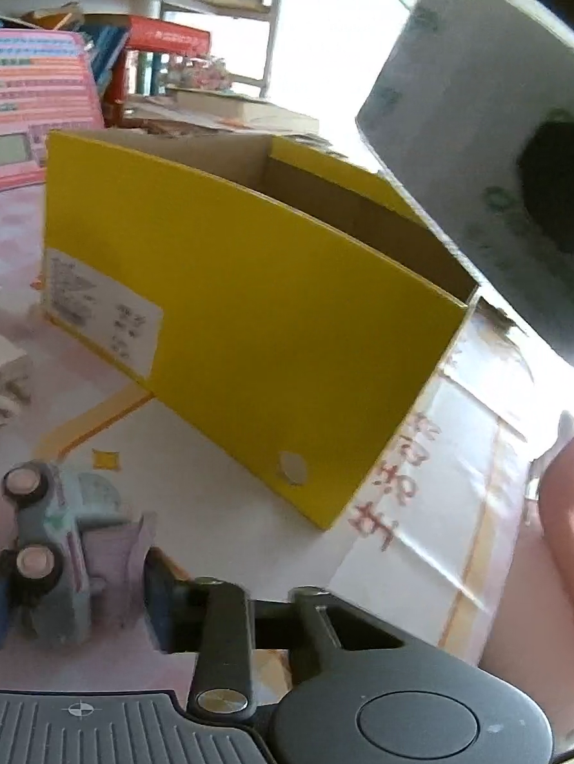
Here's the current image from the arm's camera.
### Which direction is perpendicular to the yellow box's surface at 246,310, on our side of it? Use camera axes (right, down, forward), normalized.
(-0.49, 0.32, -0.81)

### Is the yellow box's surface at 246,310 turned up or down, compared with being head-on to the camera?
Down.

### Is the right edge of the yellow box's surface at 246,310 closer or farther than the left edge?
Closer.

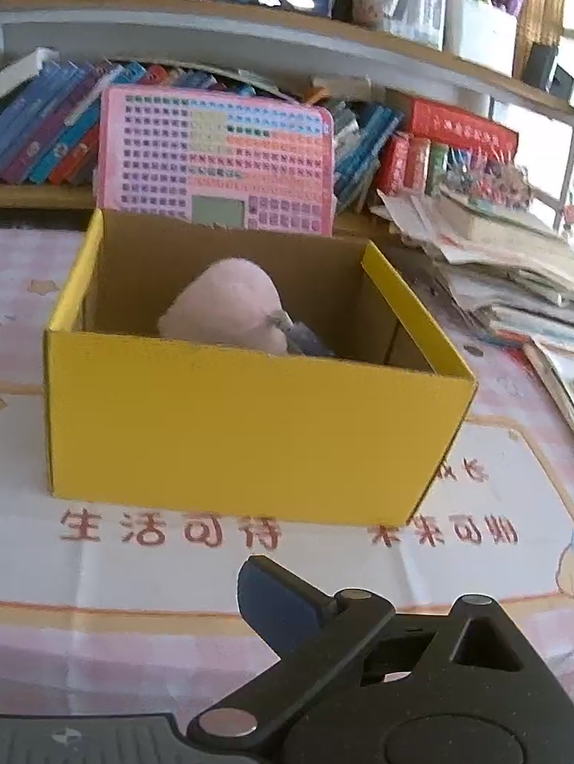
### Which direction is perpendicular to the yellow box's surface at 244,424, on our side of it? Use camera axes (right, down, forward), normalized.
(0.15, 0.57, -0.81)

